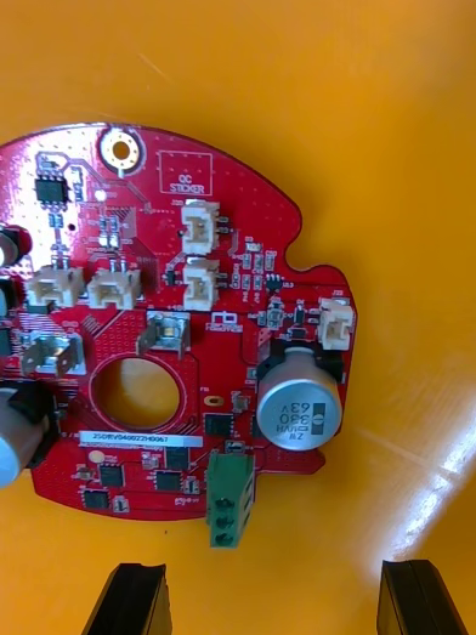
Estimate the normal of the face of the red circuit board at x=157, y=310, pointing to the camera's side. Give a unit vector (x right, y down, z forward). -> [-0.06, 0.36, -0.93]
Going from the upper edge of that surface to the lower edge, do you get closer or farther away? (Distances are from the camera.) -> Farther away.
